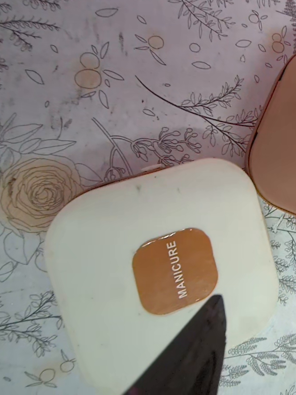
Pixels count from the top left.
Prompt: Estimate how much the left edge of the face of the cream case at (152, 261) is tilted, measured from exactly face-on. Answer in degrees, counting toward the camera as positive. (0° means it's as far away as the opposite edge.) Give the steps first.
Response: Normal (right, down, forward): (-0.16, 0.17, -0.97)
Result: -8

